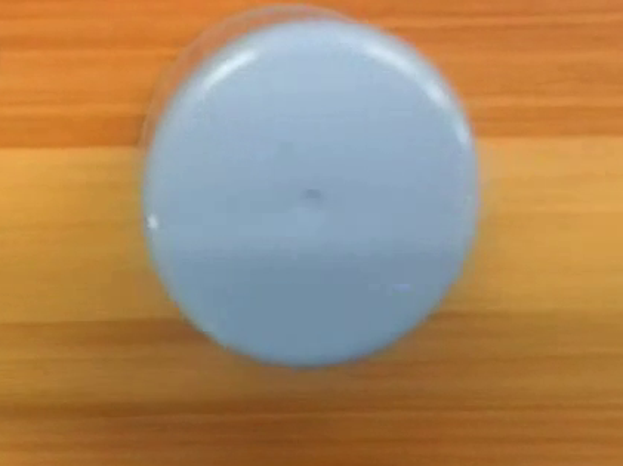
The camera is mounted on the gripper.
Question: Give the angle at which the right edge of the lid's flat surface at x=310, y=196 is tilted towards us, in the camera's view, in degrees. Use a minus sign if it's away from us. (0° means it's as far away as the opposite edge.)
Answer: -4

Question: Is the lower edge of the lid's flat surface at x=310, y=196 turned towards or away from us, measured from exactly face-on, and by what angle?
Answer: Away by 7 deg

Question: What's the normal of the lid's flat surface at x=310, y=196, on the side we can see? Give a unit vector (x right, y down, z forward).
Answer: [0.07, 0.16, -0.99]

